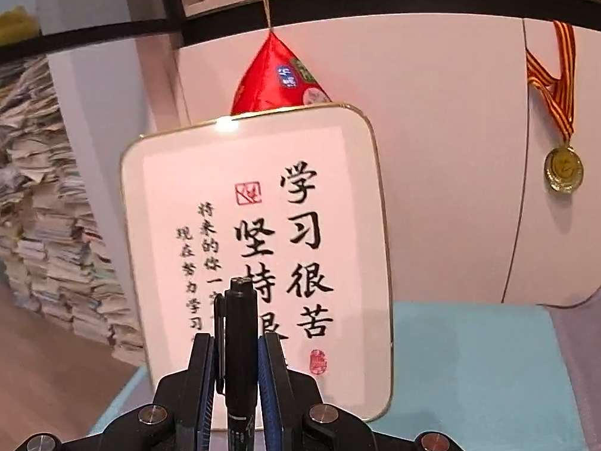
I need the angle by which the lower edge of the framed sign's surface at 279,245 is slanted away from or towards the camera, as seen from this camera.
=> 4° away from the camera
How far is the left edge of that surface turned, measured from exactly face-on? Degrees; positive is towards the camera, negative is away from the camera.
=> -4
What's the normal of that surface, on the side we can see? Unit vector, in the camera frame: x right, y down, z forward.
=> x=-0.01, y=0.02, z=-1.00
